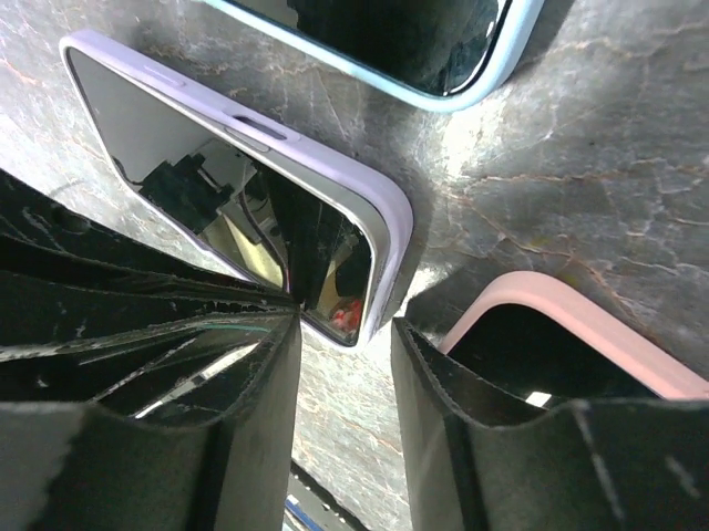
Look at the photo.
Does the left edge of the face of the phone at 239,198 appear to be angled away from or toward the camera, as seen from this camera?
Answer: away from the camera
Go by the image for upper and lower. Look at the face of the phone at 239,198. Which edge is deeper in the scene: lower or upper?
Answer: the lower edge
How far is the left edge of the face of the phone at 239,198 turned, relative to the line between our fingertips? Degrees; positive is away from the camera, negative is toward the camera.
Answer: 38
